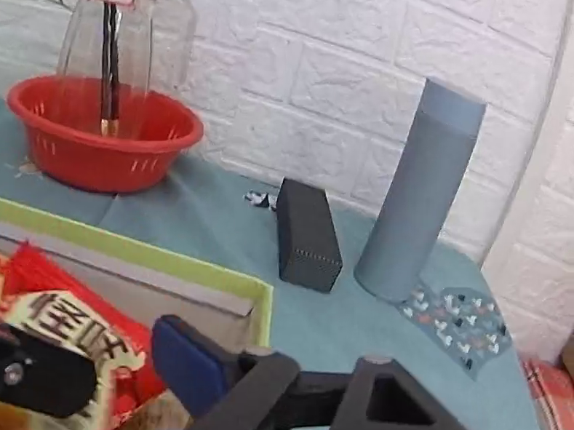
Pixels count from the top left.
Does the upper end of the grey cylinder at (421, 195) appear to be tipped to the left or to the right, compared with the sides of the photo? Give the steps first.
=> Ends: upper (458, 91); lower (374, 295)
Result: Right
